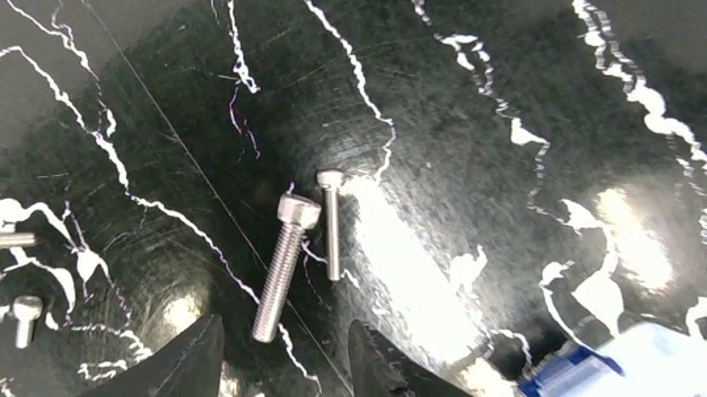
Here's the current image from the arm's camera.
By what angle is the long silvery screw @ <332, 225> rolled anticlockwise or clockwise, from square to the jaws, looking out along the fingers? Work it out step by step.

Ends: upper <330, 169>; lower <334, 280>
Axis, lower to upper (right, down, forward): [-0.04, -0.99, -0.13]
Fingers: [-0.08, -0.67, 0.74]
Result: Anticlockwise by 5 degrees

